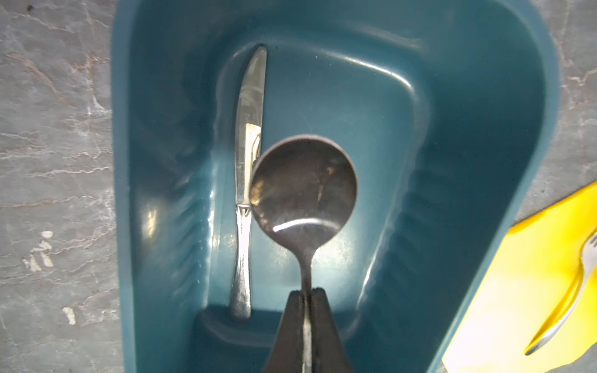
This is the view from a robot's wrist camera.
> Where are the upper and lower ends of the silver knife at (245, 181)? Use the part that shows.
(252, 43) and (238, 319)
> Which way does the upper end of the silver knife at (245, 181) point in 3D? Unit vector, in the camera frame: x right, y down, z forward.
x=0.12, y=-0.95, z=-0.30
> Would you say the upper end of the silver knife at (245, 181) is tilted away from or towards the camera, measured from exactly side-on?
towards the camera
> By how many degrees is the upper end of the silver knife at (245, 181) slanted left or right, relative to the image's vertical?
right by 3 degrees
